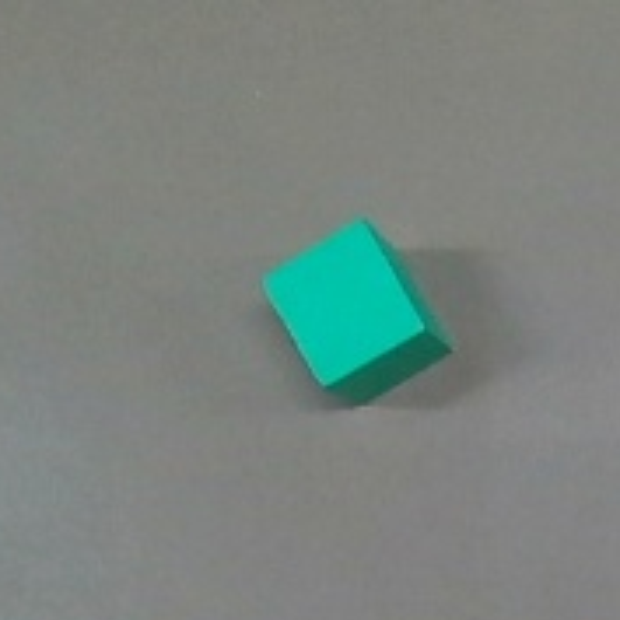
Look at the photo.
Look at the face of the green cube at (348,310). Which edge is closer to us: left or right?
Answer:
The right edge.
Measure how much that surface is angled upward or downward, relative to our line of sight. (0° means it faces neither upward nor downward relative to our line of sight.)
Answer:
7° upward.
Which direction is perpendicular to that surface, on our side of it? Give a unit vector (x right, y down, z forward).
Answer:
(-0.33, -0.11, -0.94)
